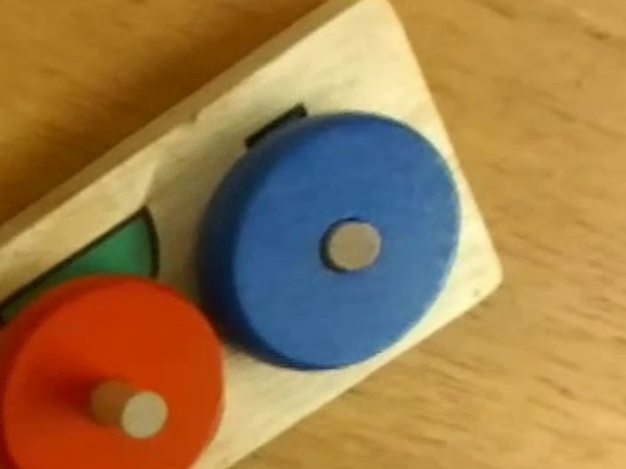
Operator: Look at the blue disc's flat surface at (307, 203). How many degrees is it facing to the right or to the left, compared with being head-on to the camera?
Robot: To the right by 30°.
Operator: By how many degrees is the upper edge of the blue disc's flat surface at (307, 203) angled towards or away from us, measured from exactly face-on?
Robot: Towards us by 6°.
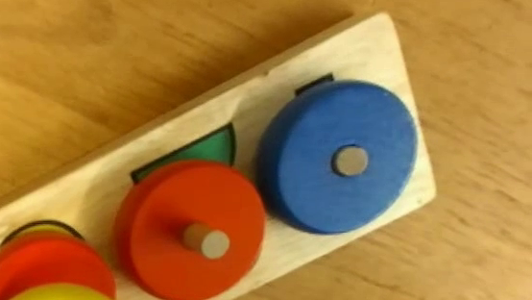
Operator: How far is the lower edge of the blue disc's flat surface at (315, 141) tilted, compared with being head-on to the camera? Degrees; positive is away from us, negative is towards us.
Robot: 4
